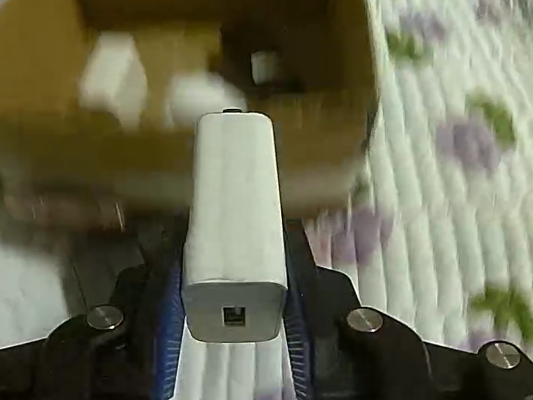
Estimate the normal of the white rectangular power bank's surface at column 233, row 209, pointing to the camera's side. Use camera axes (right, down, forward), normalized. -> [0.02, -0.65, -0.76]
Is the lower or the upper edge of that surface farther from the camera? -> Upper
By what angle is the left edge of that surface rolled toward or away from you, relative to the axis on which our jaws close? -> Away by 2 deg
